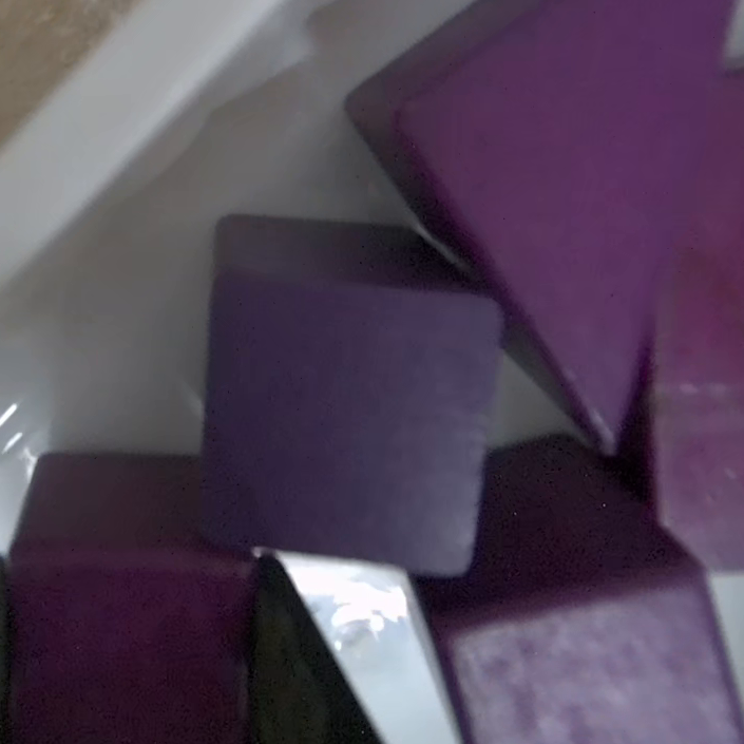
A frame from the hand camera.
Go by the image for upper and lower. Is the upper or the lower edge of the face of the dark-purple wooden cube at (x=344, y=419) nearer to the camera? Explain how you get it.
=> Normal (right, down, forward): [0.14, 0.39, -0.91]
Result: The upper edge
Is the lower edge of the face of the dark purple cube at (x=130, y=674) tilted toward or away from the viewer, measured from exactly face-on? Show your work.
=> Normal (right, down, forward): [0.28, 0.18, -0.94]
Result: Away from the viewer
